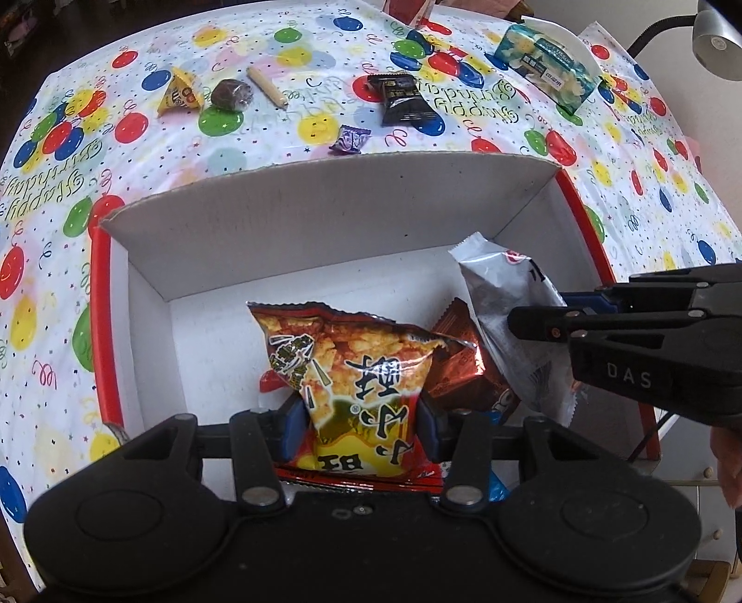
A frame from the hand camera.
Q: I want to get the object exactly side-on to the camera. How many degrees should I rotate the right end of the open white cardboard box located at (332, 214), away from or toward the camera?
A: Turn it 16 deg toward the camera
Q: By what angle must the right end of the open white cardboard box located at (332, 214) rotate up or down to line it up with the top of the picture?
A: Turn it 10 deg down
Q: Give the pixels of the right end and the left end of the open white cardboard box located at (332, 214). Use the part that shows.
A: (561, 190) and (109, 271)
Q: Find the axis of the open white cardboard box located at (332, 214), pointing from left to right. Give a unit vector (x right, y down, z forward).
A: x=0.95, y=-0.22, z=0.23
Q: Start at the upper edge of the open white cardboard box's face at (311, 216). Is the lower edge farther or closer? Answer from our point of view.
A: Farther
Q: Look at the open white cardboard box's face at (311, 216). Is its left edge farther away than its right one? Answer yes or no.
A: No
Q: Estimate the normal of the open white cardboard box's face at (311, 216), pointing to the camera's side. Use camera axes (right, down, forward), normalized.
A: x=0.29, y=0.90, z=-0.33
